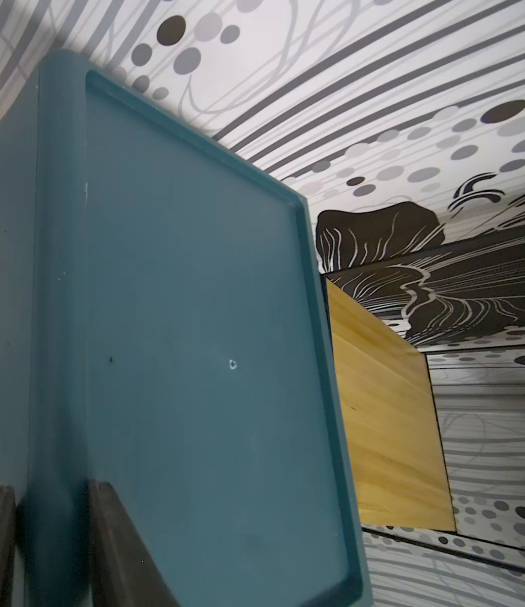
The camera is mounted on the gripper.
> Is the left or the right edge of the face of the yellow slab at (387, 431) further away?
the right edge
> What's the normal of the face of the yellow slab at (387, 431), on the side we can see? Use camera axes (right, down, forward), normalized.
(0.89, -0.21, -0.41)
